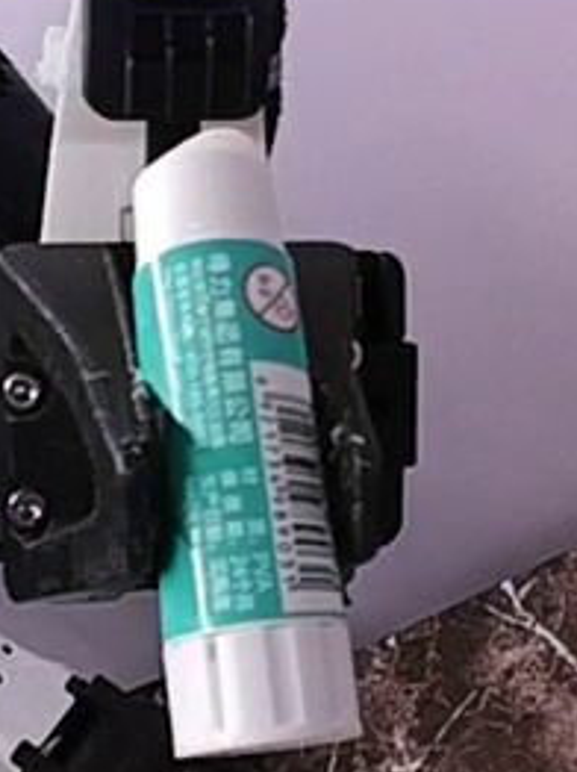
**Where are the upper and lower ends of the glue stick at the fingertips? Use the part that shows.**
<203, 131> and <274, 750>

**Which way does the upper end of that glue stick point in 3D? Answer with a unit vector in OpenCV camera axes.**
x=-0.13, y=-0.96, z=0.23

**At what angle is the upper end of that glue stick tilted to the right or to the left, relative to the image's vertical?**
to the left by 7°

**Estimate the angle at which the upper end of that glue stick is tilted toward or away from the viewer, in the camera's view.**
away from the viewer by 12°

